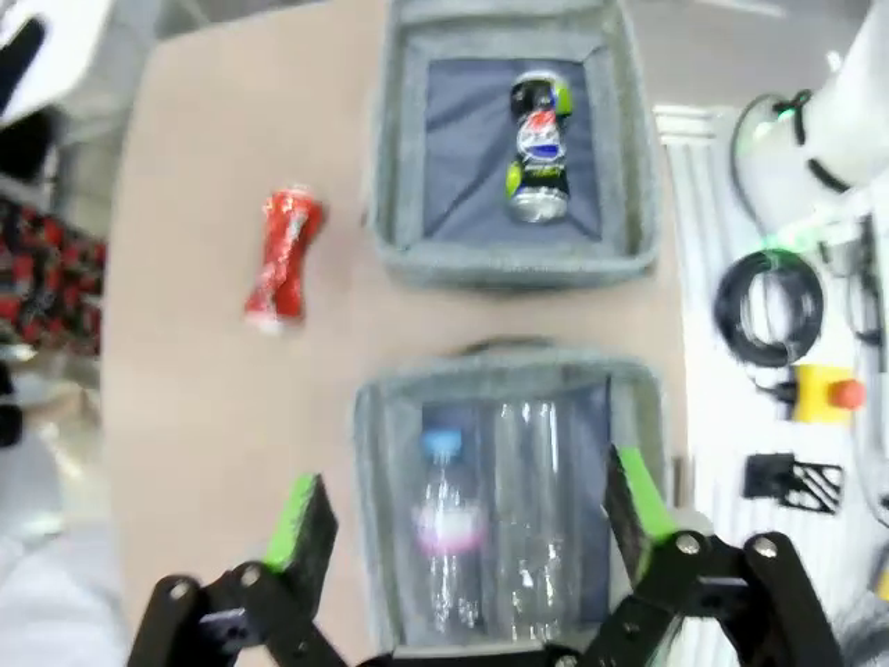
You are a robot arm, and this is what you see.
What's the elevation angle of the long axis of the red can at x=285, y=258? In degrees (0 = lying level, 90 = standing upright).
2 degrees.

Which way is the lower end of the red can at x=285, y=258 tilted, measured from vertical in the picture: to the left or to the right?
Left.

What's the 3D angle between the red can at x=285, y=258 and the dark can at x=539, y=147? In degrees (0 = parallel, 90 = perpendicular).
3 degrees.

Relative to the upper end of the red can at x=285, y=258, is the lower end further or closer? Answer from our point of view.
Closer.

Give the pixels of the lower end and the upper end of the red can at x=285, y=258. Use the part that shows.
x=270, y=331 and x=301, y=186

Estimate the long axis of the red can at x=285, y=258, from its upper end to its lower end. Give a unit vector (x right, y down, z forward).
(-0.14, 0.98, -0.13)

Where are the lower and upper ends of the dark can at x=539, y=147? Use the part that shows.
x=537, y=222 and x=539, y=71

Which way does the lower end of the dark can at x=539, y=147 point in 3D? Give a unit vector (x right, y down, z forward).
(-0.09, 0.98, -0.16)

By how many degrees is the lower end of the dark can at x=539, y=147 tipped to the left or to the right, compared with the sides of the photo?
1 degree left.

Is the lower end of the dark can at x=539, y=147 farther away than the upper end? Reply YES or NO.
NO

